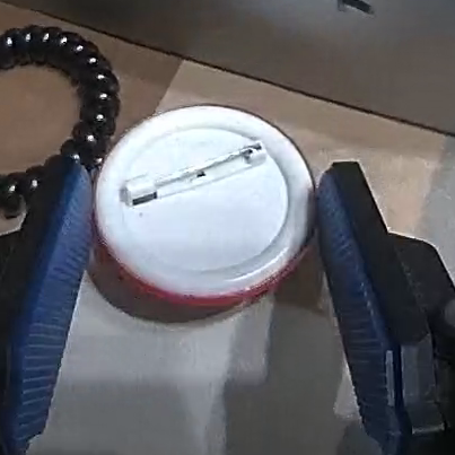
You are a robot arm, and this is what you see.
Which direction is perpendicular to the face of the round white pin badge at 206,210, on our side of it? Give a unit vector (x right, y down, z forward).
(-0.05, -0.31, -0.95)
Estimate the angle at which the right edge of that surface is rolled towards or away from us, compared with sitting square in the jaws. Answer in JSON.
{"direction": "towards", "degrees": 5}
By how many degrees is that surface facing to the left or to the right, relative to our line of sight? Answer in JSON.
{"direction": "left", "degrees": 5}
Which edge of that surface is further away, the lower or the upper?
The upper edge
